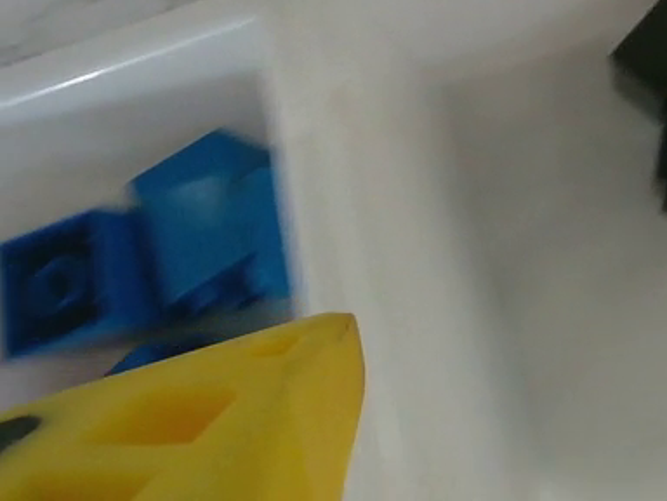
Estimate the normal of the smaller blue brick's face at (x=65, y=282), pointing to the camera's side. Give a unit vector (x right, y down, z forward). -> (-0.44, 0.00, -0.90)
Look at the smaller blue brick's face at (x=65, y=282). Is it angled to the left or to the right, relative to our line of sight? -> left
